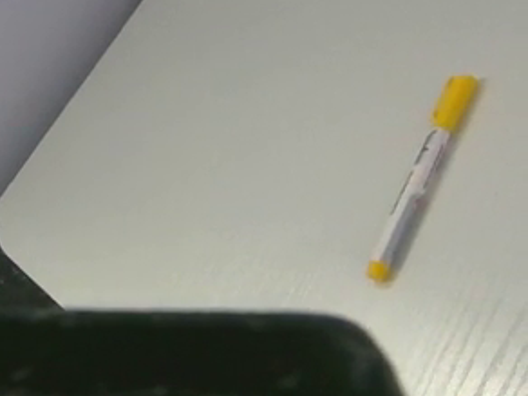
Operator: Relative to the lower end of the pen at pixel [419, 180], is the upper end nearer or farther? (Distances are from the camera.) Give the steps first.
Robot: Ends: upper [467, 75]; lower [373, 280]
Axis, lower to upper (right, down, forward): (0.42, -0.81, 0.41)
Result: Farther.
